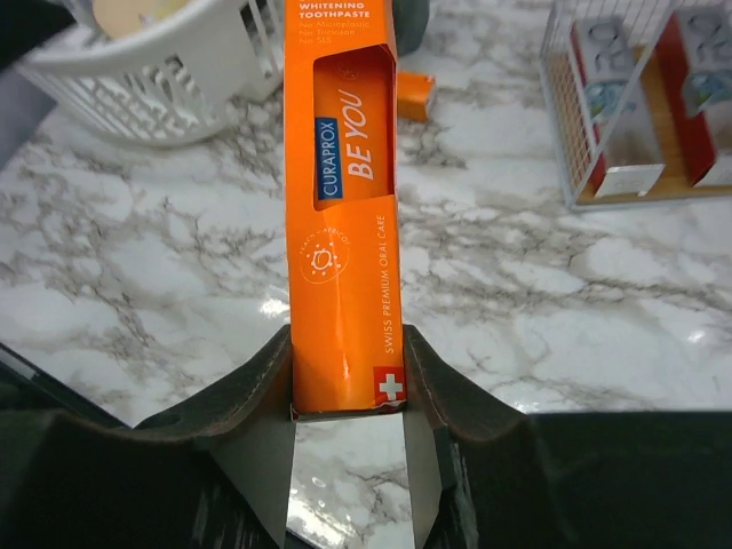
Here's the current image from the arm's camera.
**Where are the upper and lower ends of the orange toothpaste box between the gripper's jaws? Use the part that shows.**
(331, 1) and (354, 415)

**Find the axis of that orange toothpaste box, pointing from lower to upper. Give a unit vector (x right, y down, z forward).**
x=-0.07, y=-0.95, z=0.31

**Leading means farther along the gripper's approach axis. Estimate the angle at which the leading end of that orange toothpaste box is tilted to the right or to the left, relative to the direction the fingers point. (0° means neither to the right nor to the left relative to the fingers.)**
to the left by 4°

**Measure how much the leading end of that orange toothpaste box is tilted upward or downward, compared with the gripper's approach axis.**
upward by 23°

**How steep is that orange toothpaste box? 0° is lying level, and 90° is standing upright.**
5°

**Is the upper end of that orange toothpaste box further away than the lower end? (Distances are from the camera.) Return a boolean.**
true

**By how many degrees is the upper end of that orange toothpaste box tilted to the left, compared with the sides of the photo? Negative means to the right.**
3

